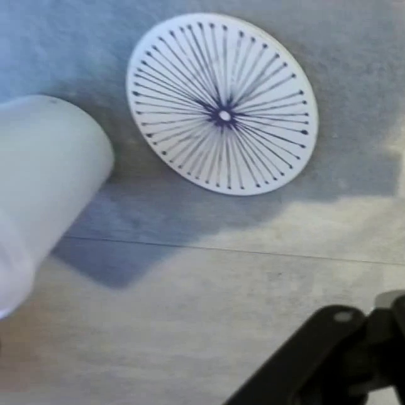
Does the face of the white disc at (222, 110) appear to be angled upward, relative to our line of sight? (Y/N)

N

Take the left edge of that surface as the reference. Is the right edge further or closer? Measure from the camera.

closer

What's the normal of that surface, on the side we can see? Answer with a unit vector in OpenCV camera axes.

(-0.34, 0.51, -0.79)

